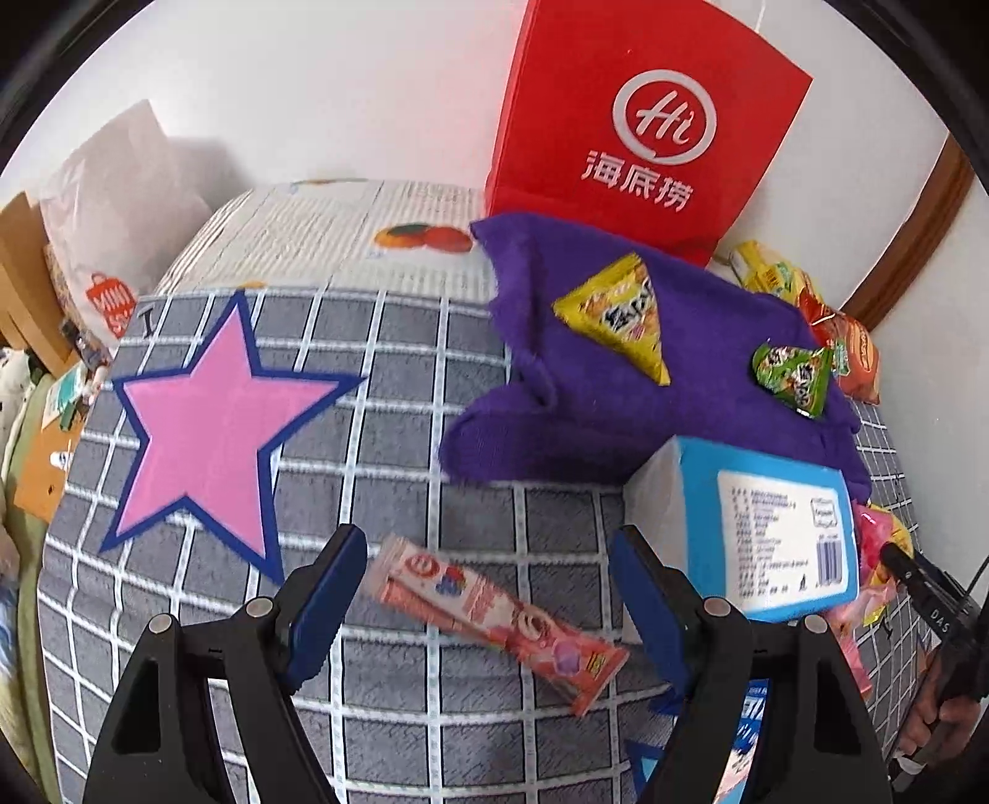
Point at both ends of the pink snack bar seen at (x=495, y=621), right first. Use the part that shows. (x=617, y=677) and (x=378, y=551)
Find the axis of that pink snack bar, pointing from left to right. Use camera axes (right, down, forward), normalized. x=0.84, y=0.54, z=-0.02
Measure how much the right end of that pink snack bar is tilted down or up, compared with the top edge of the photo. Down by 28°
